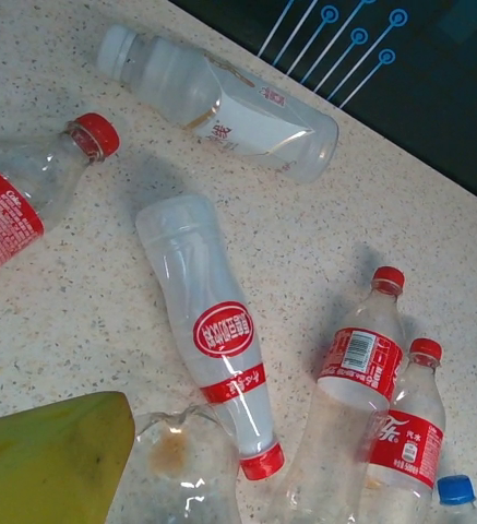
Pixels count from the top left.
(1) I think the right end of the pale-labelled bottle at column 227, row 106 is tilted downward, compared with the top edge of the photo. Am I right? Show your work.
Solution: Ends: right column 332, row 157; left column 100, row 44
Result: yes
